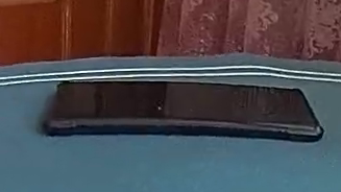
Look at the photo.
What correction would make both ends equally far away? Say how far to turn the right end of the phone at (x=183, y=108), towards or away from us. Turn it 5° towards us
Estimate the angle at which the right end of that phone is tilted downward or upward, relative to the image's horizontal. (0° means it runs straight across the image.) 1° down
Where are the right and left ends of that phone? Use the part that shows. (x=324, y=115) and (x=42, y=110)
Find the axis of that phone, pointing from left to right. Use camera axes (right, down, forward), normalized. x=1.00, y=0.03, z=0.07
